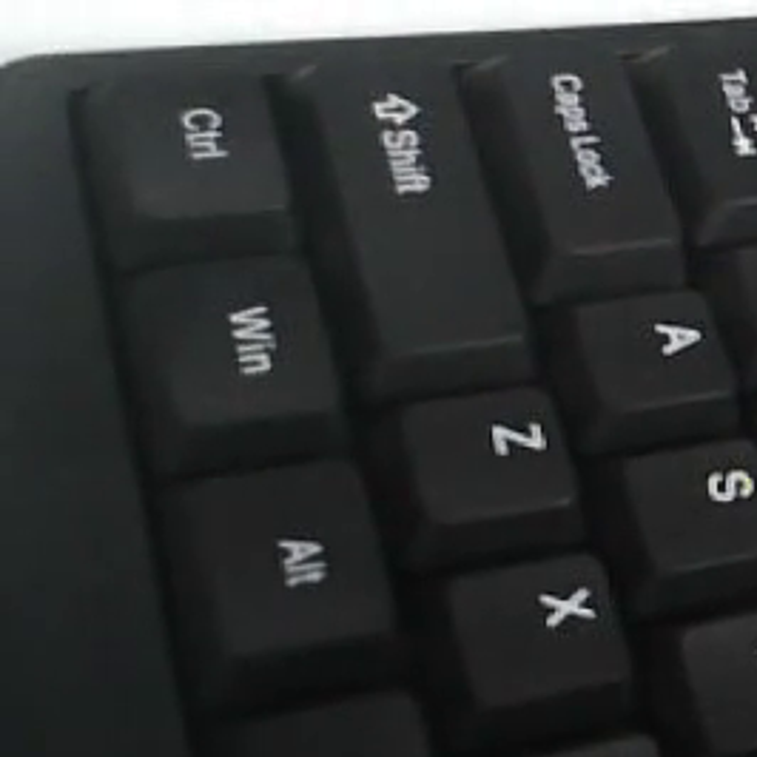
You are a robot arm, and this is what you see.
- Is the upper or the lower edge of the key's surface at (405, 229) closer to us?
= Lower.
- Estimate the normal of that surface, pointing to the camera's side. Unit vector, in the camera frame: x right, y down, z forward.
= (-0.05, -0.55, -0.84)
